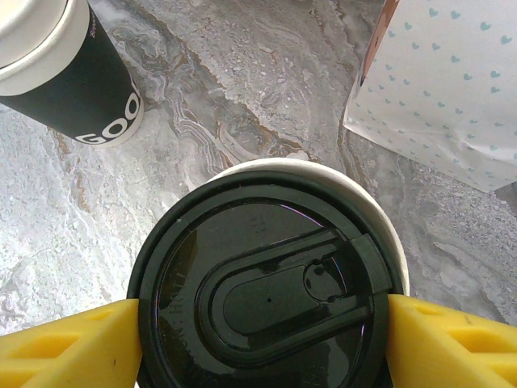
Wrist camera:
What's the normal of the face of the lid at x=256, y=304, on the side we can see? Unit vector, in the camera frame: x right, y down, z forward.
[-0.10, -0.28, -0.96]

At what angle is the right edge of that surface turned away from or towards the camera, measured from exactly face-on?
towards by 6°

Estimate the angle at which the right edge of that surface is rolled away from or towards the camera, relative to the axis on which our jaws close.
towards by 5°

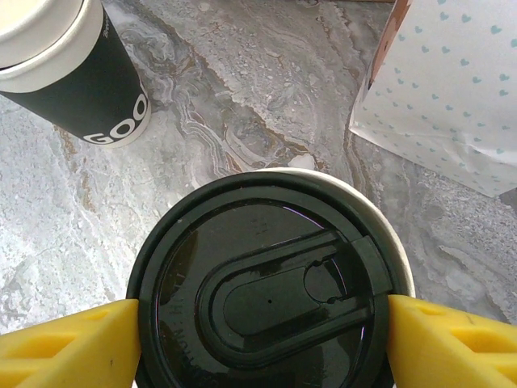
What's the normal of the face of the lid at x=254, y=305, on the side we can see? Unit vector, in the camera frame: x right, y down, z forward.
[-0.10, -0.40, -0.91]

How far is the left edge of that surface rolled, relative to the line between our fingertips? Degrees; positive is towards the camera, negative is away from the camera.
-5

